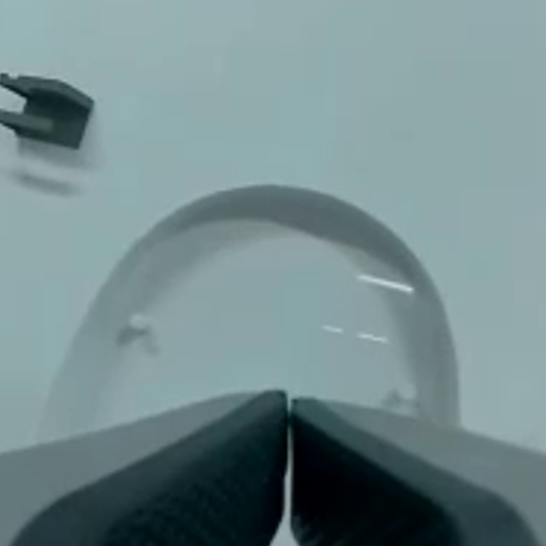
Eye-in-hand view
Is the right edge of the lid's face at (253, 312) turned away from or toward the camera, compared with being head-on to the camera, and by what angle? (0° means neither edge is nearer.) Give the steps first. Normal (right, down, forward): [-0.09, -0.15, -0.98]
Result: Toward by 8°
